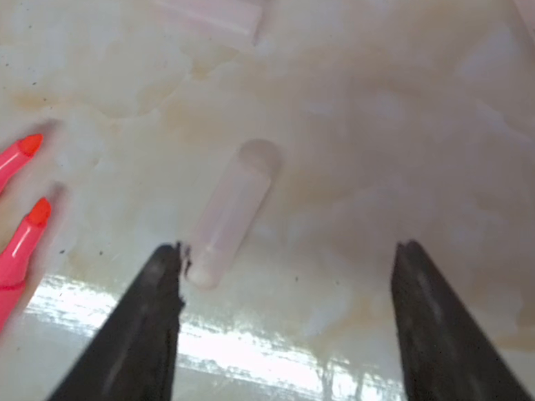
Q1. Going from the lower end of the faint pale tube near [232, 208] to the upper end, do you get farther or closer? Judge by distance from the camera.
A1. closer

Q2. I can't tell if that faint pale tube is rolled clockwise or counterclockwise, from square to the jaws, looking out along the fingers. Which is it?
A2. CW

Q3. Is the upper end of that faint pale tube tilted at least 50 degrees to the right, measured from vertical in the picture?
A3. no

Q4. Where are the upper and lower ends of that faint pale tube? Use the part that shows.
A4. [265, 138] and [196, 285]

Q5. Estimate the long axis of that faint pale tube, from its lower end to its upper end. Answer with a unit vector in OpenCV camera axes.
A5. (0.45, -0.86, -0.23)

